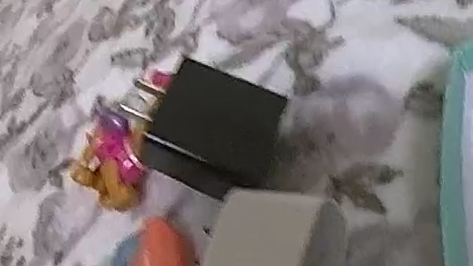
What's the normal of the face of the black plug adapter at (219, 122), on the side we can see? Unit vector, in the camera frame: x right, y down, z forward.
(0.17, -0.44, -0.88)
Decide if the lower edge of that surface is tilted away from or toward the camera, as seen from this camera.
toward the camera
